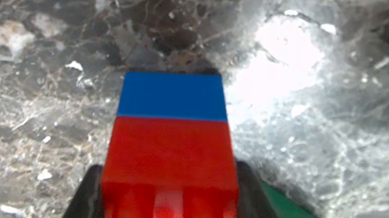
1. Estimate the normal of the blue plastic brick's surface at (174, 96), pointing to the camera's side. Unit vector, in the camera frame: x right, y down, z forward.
(0.05, -0.73, -0.68)
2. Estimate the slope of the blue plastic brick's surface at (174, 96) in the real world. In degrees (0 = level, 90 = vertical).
89 degrees
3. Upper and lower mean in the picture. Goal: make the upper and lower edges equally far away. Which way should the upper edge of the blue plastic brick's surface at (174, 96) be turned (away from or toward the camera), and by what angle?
Turn it toward the camera by 49 degrees
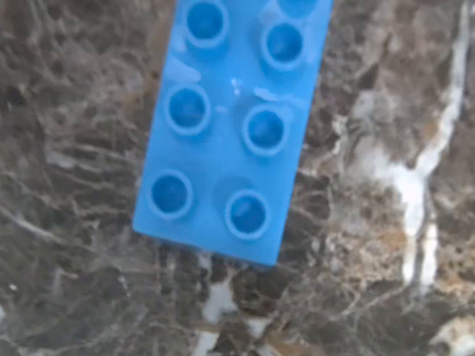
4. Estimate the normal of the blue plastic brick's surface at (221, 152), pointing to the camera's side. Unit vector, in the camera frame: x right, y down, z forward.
(-0.03, -0.25, -0.97)
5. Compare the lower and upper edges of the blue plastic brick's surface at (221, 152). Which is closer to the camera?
Lower
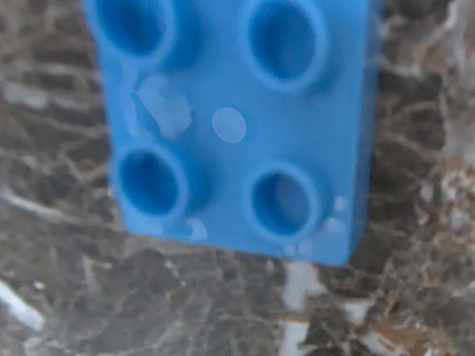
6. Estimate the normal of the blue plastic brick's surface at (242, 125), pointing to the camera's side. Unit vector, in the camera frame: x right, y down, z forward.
(-0.37, 0.13, -0.92)
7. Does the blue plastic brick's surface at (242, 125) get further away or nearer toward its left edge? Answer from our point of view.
Further away
